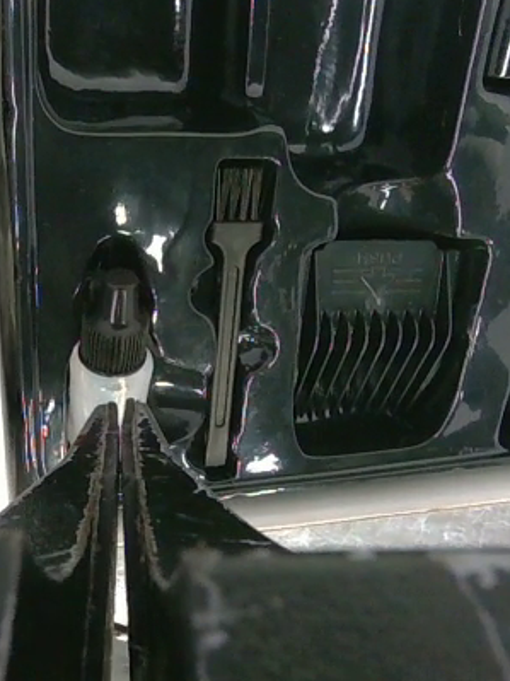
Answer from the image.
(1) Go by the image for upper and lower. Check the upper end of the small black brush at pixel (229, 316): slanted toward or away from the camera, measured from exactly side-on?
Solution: Toward
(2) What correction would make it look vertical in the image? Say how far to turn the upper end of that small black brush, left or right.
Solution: Turn it left by 5°
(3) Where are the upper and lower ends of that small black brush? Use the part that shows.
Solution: (243, 161) and (215, 467)
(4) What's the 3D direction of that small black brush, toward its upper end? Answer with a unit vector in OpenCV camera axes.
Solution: (0.10, -0.93, -0.35)
